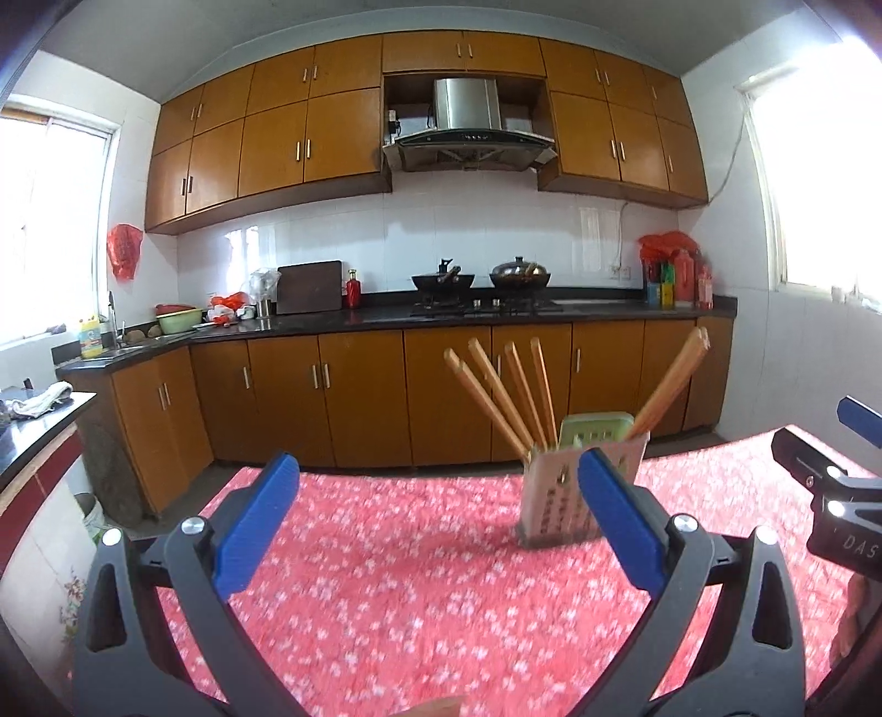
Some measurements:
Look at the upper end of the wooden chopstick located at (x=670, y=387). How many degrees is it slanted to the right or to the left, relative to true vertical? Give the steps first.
Ends: upper (x=707, y=330); lower (x=628, y=442)
Axis, lower to upper (right, down, forward): (0.36, -0.81, -0.47)
Up: (-0.03, -0.97, -0.23)
Result: 28 deg right
